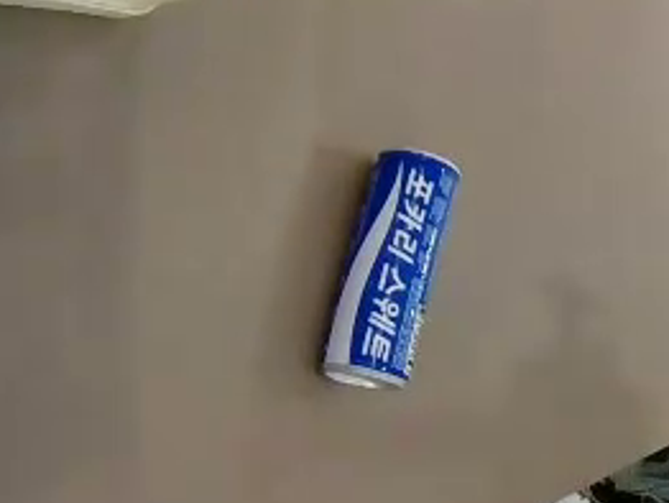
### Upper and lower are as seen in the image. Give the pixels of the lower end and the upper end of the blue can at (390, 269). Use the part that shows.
(363, 387) and (422, 151)

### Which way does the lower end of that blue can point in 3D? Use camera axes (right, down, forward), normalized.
[-0.24, 0.94, -0.25]

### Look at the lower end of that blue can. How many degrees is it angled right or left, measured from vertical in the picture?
14° left

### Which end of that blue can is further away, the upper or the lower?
the upper end

